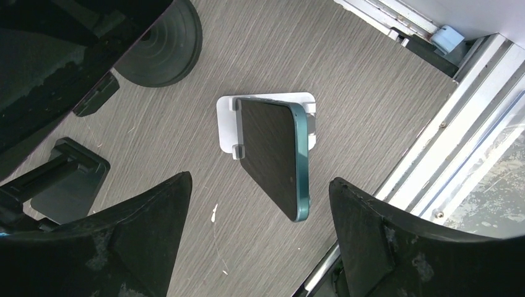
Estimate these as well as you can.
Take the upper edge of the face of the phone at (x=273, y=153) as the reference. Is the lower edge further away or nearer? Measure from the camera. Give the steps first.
Normal (right, down, forward): x=-0.95, y=0.11, z=-0.28
Result: further away
